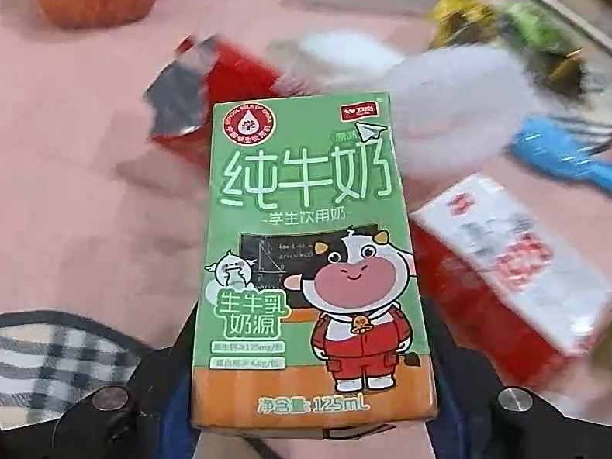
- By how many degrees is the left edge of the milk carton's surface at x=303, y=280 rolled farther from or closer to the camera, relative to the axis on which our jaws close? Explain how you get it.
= Normal (right, down, forward): (-0.08, -0.51, -0.86)
Line between the fingertips: (1.00, 0.01, 0.00)
Result: 5 deg farther from the camera.
